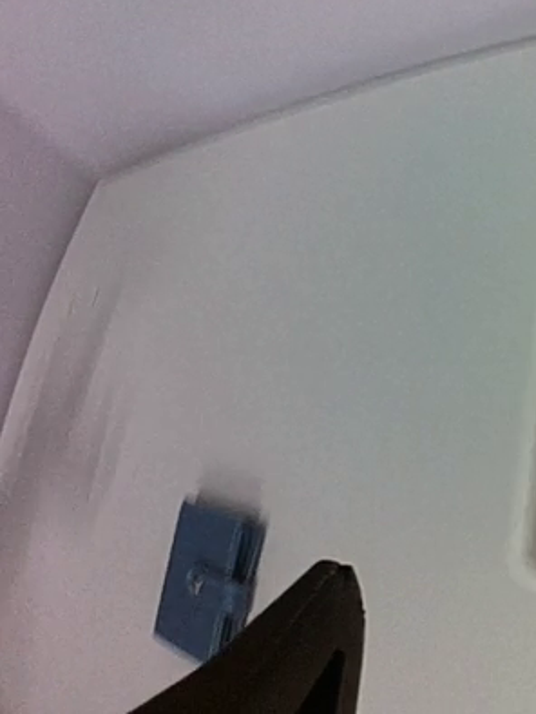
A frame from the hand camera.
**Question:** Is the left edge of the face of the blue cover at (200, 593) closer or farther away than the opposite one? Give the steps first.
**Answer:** Normal (right, down, forward): (-0.65, -0.40, -0.64)
Result: farther away

